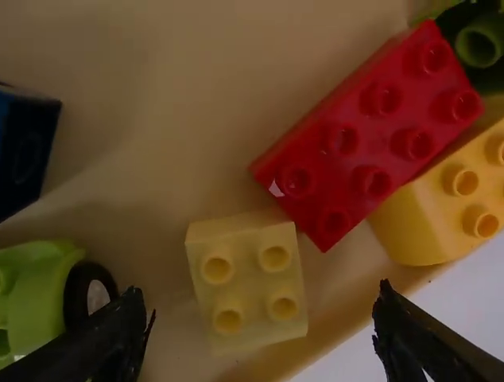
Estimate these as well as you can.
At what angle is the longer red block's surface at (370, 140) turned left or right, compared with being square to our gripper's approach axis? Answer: Right by 5 deg.
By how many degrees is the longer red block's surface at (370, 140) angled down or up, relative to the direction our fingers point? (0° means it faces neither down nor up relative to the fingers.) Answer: Up by 17 deg.
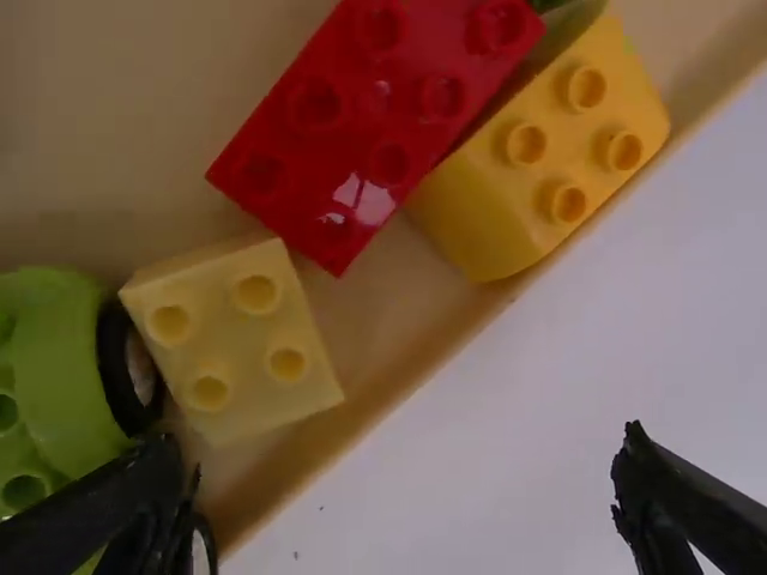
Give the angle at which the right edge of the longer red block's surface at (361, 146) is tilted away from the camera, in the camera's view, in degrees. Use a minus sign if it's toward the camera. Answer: 6
